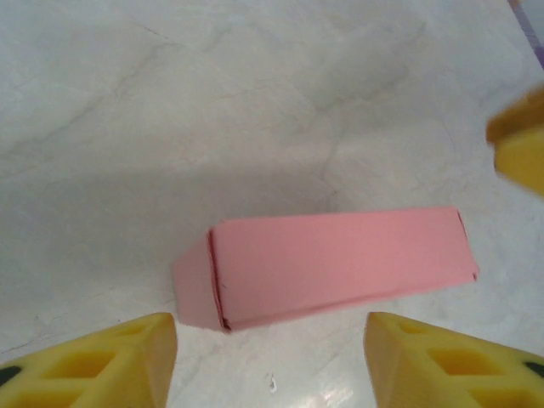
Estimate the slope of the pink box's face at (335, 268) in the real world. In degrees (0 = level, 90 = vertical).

2°

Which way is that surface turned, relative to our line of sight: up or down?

up

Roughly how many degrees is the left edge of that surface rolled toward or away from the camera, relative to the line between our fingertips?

22° toward the camera

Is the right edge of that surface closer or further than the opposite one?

further

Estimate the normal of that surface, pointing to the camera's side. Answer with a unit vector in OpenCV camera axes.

(0.39, -0.32, -0.86)

